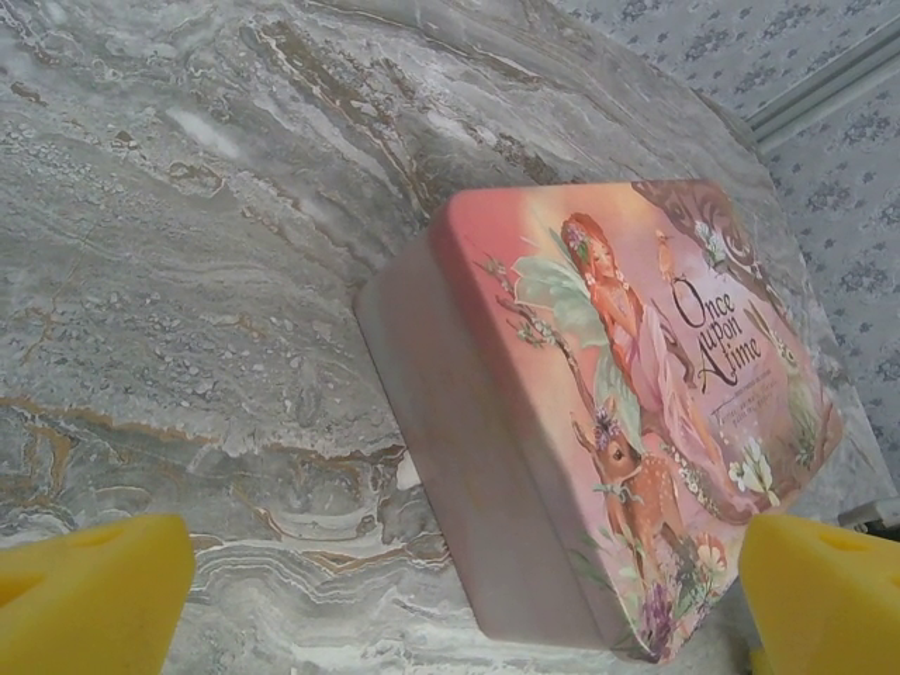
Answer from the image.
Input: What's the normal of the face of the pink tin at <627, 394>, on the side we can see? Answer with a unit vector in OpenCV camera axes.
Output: (0.57, -0.35, -0.75)
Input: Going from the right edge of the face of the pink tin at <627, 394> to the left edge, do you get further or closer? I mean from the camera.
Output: Closer
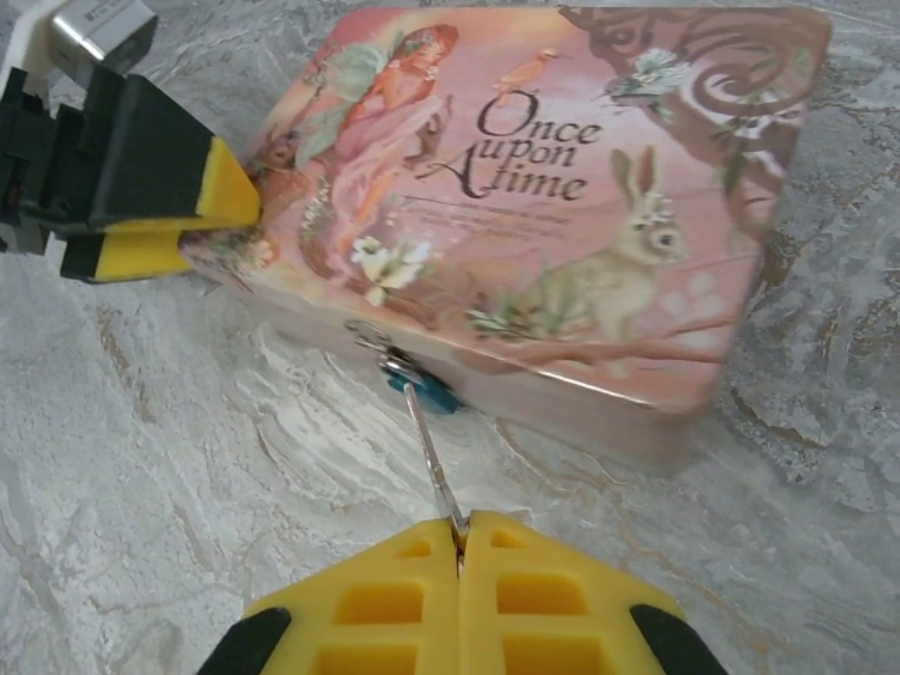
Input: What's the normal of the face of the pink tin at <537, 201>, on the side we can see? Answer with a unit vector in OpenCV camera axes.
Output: (-0.31, -0.43, -0.84)
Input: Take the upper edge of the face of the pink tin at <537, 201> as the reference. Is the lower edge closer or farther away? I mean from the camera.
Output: Closer
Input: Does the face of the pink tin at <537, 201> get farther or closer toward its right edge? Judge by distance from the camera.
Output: Closer
